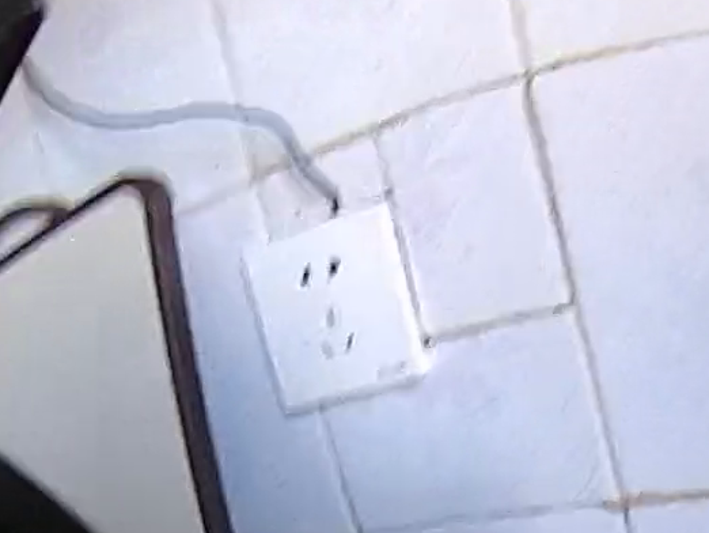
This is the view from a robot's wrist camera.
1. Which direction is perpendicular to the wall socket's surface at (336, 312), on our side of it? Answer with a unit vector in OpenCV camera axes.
x=-0.58, y=0.10, z=-0.81
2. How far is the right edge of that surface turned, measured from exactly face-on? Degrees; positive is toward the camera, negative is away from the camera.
36
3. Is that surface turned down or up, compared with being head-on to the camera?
down
